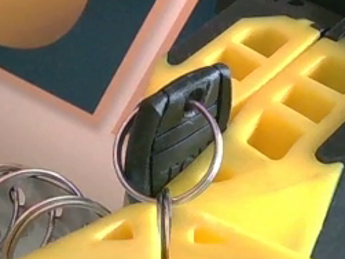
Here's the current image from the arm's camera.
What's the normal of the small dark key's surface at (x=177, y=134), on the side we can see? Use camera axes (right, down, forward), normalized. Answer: (0.71, 0.43, -0.55)
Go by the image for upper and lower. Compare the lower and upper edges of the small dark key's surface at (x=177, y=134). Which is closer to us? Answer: upper
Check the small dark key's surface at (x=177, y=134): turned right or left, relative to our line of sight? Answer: right
